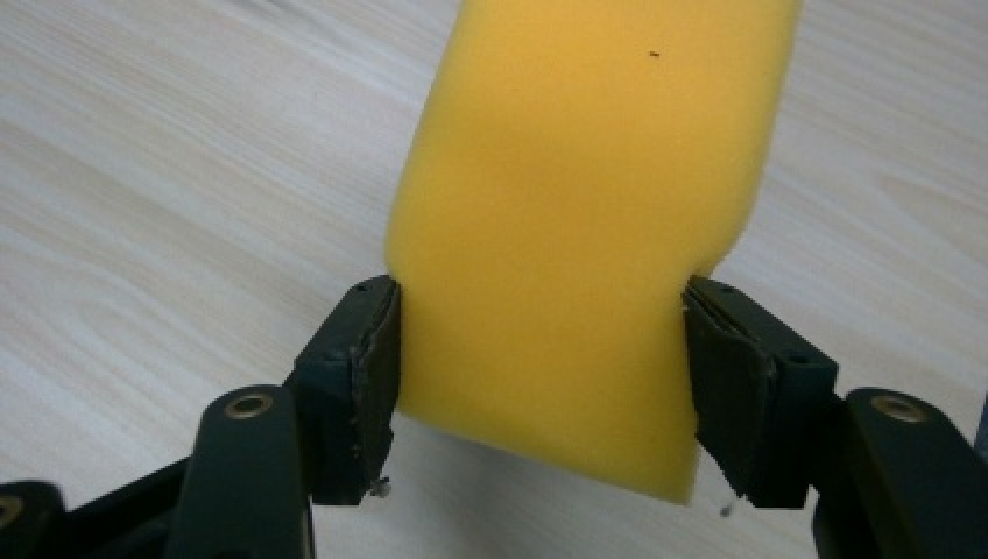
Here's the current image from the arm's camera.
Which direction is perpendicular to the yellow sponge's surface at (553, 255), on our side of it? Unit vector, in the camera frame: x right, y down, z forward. x=-0.08, y=-0.03, z=-1.00
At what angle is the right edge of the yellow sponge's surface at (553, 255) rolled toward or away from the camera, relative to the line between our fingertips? toward by 5 deg
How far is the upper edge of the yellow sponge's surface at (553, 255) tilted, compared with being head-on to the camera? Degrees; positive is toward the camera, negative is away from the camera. -4
